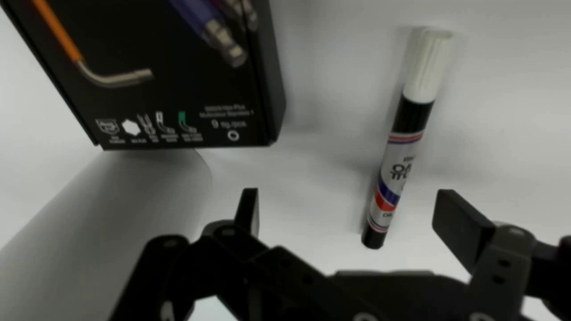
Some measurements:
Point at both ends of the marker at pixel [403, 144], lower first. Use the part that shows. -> [369, 247] and [440, 29]
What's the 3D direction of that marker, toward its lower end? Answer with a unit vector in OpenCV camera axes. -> x=-0.04, y=0.79, z=0.61
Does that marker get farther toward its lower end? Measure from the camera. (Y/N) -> Y
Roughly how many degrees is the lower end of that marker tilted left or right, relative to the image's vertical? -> left by 18 degrees
